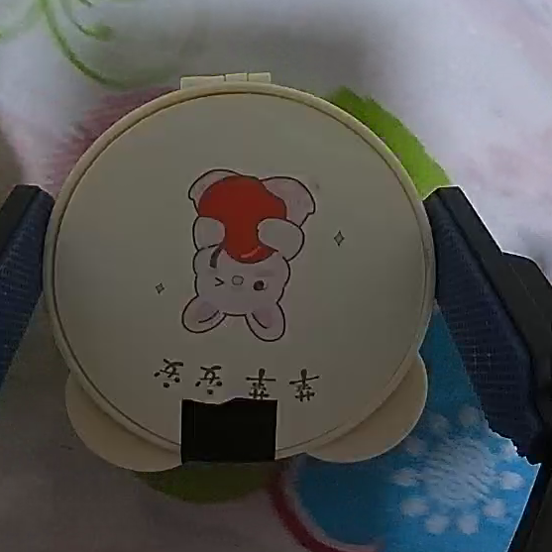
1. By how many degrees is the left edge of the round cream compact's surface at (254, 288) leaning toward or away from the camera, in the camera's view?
0 degrees
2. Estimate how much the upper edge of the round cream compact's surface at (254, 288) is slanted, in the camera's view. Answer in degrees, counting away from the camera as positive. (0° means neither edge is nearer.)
-6
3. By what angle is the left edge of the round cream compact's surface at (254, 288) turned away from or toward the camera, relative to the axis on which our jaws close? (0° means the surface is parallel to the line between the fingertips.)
2 degrees away
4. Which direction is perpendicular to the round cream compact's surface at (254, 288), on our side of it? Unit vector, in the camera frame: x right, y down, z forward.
(0.03, 0.08, -1.00)
